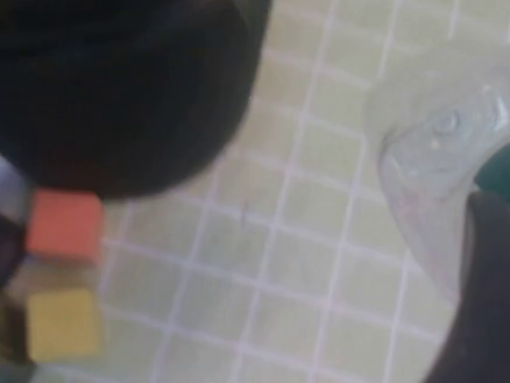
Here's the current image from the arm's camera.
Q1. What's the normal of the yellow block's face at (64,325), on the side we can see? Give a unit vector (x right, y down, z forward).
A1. (0.01, -0.27, -0.96)

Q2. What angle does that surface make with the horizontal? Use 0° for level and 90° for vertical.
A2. 2 degrees

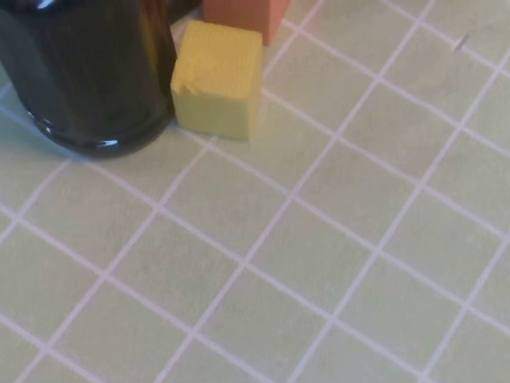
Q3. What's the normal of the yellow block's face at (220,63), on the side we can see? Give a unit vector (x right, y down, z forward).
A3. (0.00, -0.39, -0.92)

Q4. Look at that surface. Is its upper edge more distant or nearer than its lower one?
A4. More distant

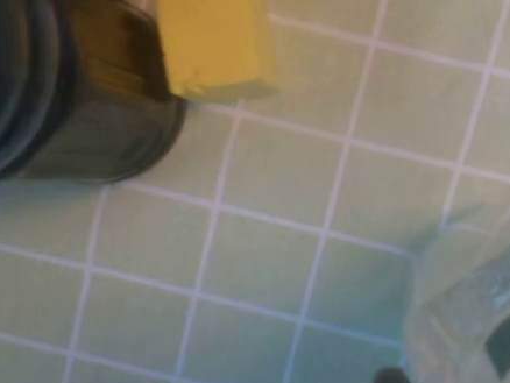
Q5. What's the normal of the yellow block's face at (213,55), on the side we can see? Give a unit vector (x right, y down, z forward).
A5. (-0.20, 0.05, -0.98)

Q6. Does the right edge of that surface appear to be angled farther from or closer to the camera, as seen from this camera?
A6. Closer

